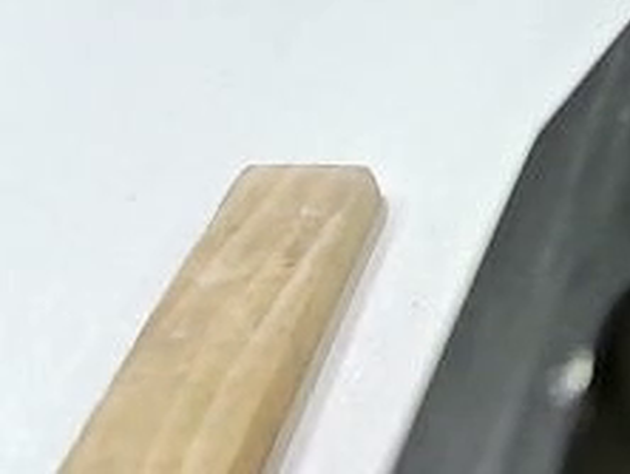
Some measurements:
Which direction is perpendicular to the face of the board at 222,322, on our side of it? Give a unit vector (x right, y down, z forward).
[-0.26, -0.59, -0.77]
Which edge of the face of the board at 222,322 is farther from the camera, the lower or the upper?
upper
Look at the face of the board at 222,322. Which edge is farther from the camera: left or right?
left
